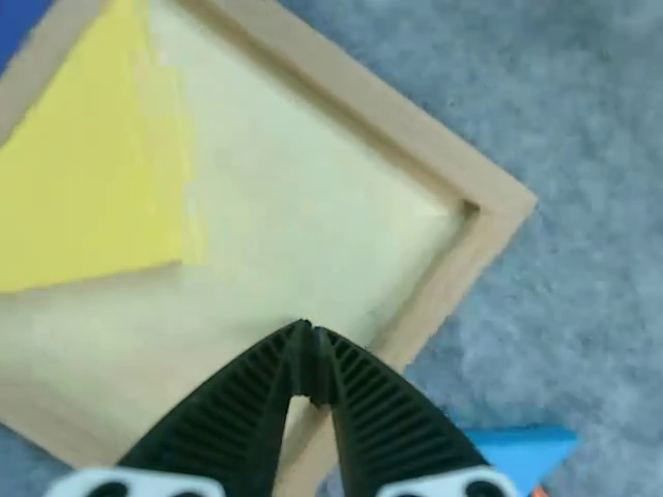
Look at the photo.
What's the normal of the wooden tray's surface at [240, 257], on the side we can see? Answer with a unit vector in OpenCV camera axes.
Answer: (-0.01, 0.10, -1.00)
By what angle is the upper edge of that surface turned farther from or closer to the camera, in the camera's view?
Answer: Closer by 7°.
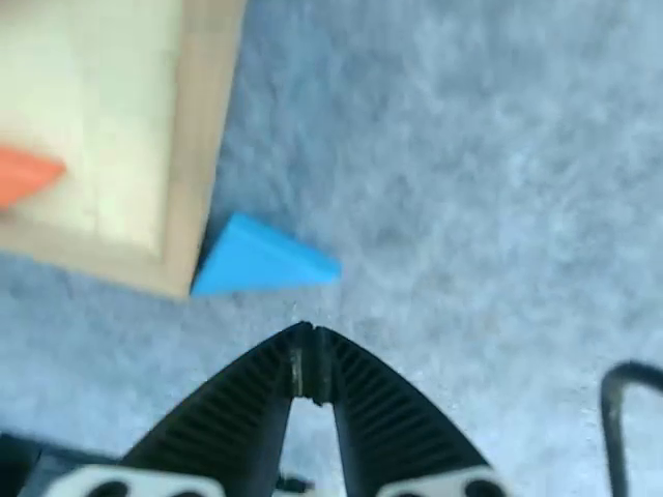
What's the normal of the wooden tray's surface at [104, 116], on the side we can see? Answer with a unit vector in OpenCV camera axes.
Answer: (-0.15, 0.66, -0.74)
